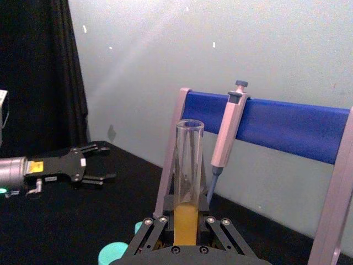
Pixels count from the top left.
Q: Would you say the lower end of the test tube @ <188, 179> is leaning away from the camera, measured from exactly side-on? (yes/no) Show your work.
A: Ends: lower <183, 246>; upper <191, 119>
Axis, upper to lower (right, down, forward): x=-0.04, y=0.94, z=0.34
Result: yes
